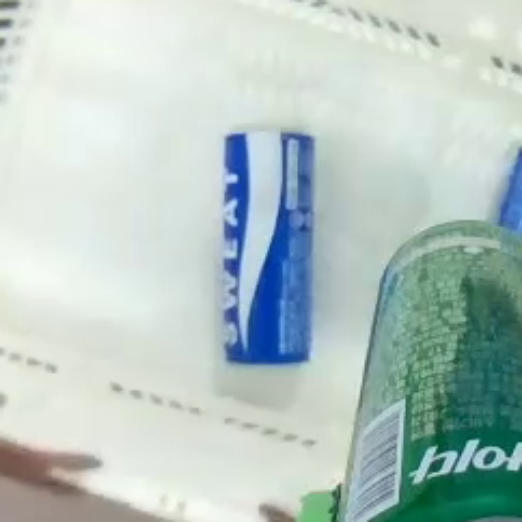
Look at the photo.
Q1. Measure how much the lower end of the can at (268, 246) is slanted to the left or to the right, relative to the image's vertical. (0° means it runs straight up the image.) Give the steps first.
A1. Ends: lower (268, 362); upper (272, 130)
Result: 1 deg left

